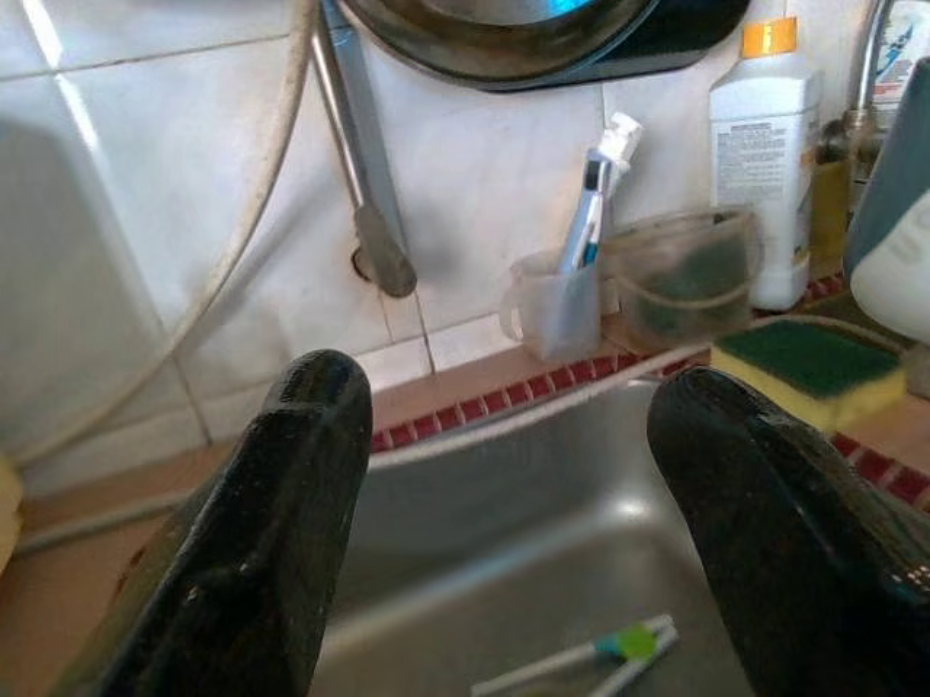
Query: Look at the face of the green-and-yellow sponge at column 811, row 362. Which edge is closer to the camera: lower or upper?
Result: lower
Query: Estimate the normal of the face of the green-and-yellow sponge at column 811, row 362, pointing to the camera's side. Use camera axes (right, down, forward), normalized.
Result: [-0.16, -0.87, -0.47]
